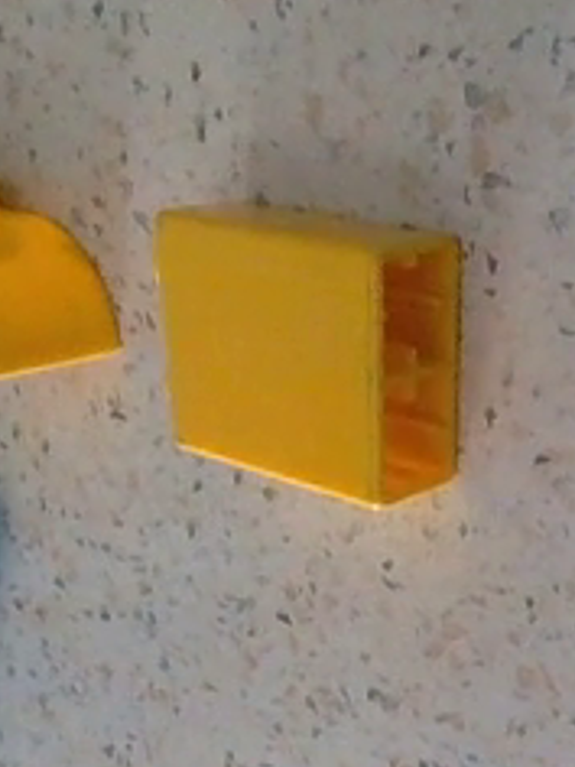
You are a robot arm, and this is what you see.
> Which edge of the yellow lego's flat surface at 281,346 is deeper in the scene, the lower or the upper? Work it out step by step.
Normal (right, down, forward): (-0.72, 0.18, -0.67)
Result: The lower edge
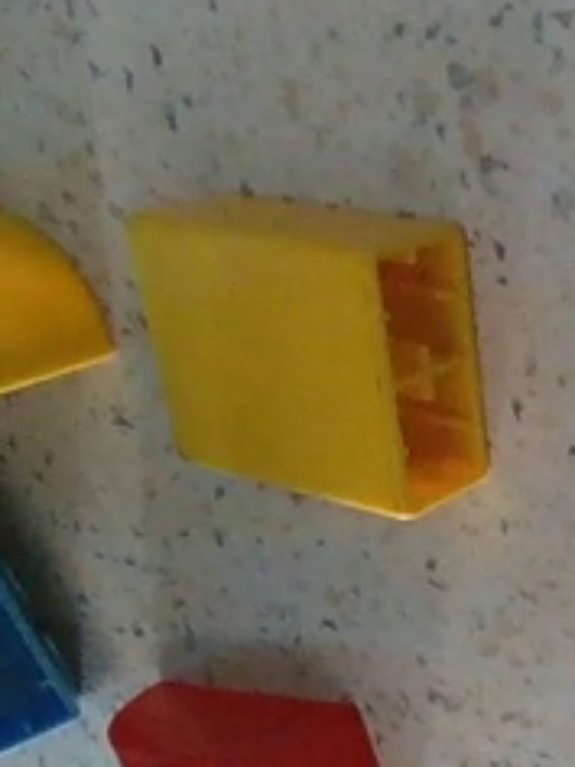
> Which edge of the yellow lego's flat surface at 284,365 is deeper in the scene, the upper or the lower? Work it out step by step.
Normal (right, down, forward): (-0.73, 0.29, -0.62)
Result: The lower edge
